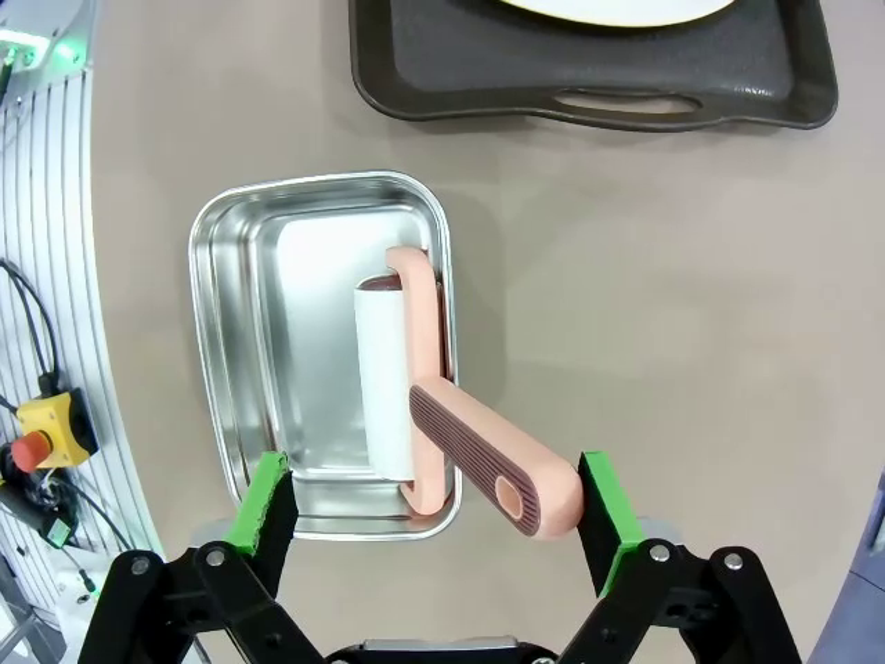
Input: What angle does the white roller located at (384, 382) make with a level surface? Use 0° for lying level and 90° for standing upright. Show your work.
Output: Ends: upper (376, 283); lower (394, 482)
Axis, lower to upper (right, down, forward): [-0.06, -0.99, -0.14]
Up: [-0.05, 0.20, -0.98]
Result: 3 degrees
